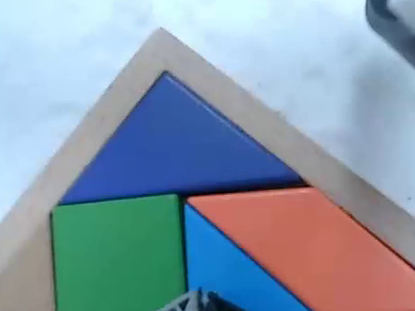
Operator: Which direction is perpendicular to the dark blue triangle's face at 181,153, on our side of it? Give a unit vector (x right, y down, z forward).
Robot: [-0.15, -0.24, -0.96]
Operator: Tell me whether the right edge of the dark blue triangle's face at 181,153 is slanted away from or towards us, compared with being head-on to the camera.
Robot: Towards
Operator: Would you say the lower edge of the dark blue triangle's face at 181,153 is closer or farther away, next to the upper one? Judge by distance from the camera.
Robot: Closer
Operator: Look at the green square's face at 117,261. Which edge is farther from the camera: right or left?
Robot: Left
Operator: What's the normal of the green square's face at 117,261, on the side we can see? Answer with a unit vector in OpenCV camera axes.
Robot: [-0.16, -0.25, -0.95]
